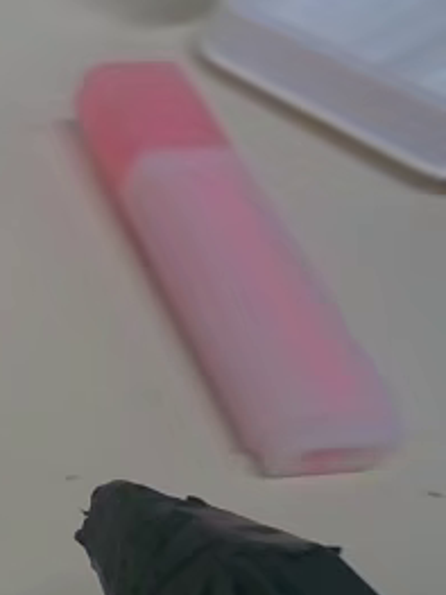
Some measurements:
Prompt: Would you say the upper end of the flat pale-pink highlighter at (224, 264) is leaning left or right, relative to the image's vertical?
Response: left

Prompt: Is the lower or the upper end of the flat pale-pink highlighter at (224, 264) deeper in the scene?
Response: upper

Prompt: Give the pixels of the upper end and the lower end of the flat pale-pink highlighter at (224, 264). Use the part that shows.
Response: (101, 62) and (350, 475)

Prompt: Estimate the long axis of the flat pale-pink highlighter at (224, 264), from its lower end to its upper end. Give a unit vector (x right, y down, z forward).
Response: [-0.42, -0.77, 0.49]

